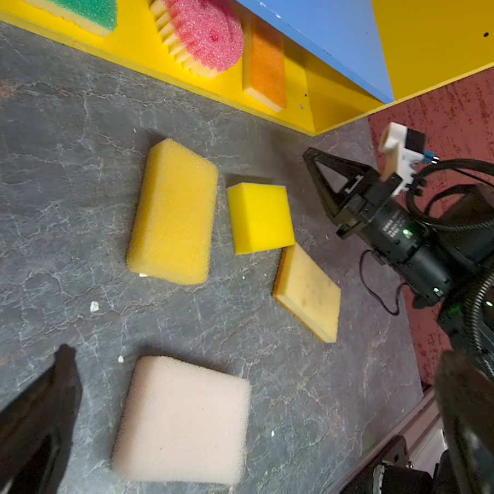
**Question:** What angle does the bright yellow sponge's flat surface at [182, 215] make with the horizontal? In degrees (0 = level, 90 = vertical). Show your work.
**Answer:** Normal (right, down, forward): x=0.72, y=-0.14, z=-0.68
Up: x=0.74, y=-0.14, z=-0.66
Result: 2°

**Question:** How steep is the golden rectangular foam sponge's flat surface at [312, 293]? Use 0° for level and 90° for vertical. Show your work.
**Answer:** Normal (right, down, forward): x=0.73, y=-0.14, z=-0.67
Up: x=0.74, y=-0.14, z=-0.66
Result: 1°

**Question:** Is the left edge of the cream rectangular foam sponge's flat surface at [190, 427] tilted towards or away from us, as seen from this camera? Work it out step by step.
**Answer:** Normal (right, down, forward): x=0.71, y=-0.14, z=-0.69
Result: Towards

